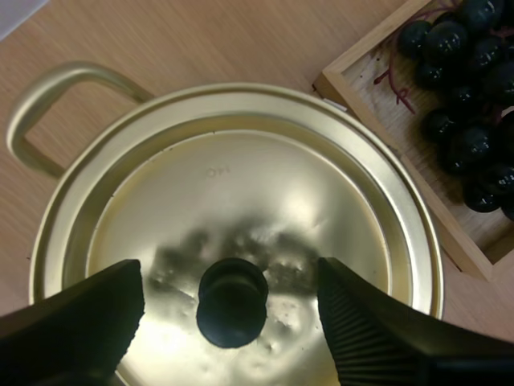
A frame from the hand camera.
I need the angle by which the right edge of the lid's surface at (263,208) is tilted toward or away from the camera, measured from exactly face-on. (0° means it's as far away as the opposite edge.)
0°.
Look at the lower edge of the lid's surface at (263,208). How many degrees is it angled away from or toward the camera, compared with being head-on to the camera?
0°.
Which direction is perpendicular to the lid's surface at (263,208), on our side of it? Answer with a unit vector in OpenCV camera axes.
x=-0.02, y=-0.05, z=-1.00
